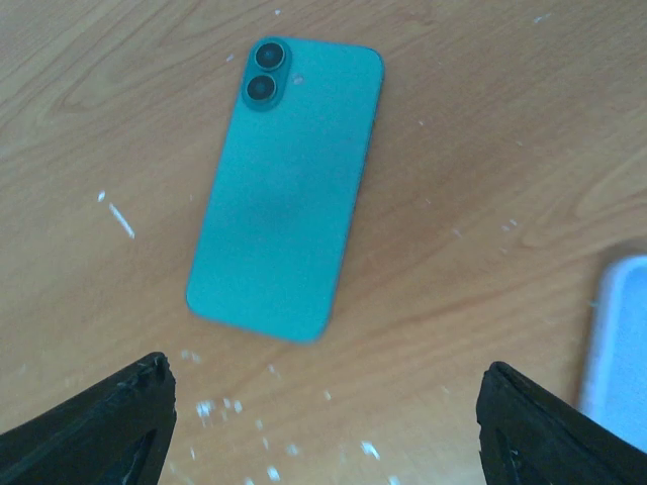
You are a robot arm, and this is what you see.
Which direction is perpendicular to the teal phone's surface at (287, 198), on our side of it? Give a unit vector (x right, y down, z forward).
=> (-0.15, -0.14, -0.98)
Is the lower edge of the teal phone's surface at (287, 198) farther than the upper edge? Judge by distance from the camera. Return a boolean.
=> False
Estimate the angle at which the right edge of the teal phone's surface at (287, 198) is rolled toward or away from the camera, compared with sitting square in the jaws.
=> 7 degrees toward the camera
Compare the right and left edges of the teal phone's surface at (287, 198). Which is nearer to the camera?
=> The right edge
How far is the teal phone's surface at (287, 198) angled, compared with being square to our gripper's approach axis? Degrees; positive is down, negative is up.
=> -36
